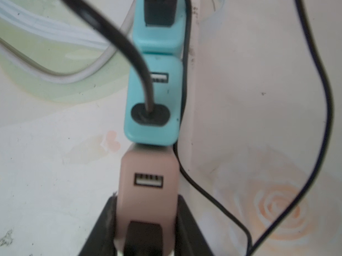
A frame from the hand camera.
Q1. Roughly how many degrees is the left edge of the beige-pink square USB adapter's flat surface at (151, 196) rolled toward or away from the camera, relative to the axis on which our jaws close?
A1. away by 1°

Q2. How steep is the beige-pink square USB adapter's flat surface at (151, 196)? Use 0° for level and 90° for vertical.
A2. 9°

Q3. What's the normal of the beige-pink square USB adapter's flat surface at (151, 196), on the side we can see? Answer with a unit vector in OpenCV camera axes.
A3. (0.11, -0.14, -0.98)

